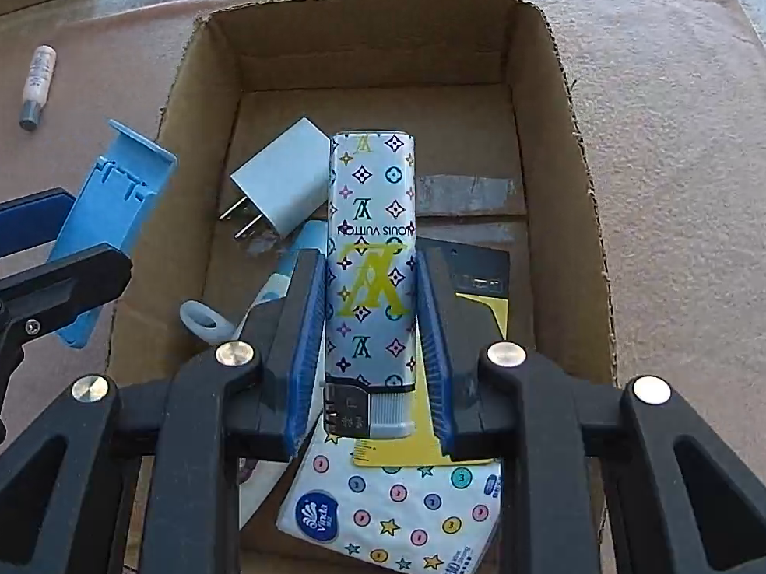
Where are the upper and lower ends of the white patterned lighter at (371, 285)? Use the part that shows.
(370, 130) and (372, 439)
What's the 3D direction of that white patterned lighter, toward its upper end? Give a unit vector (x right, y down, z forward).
x=-0.01, y=-1.00, z=0.04
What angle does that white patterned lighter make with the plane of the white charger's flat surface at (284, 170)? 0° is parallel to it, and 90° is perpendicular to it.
13 deg
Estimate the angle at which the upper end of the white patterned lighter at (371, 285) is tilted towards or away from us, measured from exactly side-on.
3 deg away
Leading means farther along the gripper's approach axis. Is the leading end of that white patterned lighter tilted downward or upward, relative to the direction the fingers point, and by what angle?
55 deg up
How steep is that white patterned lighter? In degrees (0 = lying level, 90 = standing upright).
12 deg
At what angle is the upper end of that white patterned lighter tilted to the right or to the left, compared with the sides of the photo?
0 deg
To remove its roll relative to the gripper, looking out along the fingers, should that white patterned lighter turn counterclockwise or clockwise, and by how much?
turn it 1 deg CW
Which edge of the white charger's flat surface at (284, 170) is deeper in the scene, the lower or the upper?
upper
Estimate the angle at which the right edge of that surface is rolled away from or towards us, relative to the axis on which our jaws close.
4 deg towards
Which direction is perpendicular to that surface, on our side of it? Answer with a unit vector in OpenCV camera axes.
x=-0.04, y=-0.26, z=-0.96
